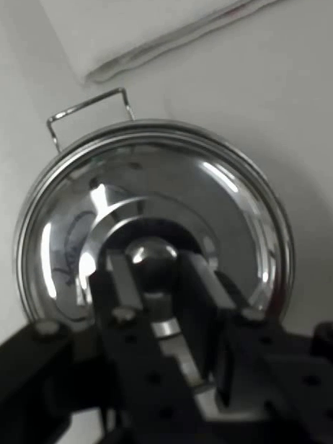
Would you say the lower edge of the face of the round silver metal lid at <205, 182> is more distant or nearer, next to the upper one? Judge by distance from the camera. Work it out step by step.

Normal (right, down, forward): [0.07, -0.10, -0.99]
Result: Nearer

